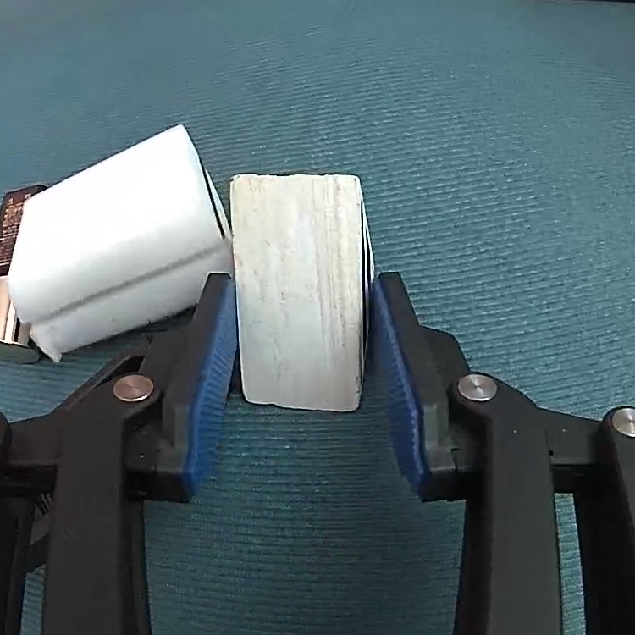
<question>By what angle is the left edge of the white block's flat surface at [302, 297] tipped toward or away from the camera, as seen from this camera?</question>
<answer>Away by 6 degrees</answer>
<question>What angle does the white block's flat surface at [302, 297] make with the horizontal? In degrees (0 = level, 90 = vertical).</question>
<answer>45 degrees</answer>
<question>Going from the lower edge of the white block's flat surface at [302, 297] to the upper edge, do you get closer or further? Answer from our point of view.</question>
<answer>Closer</answer>
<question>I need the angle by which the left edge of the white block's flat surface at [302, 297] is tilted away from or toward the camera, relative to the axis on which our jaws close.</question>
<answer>Away by 6 degrees</answer>
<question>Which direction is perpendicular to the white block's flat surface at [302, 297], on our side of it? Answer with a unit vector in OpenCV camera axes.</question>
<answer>x=-0.07, y=0.35, z=-0.93</answer>
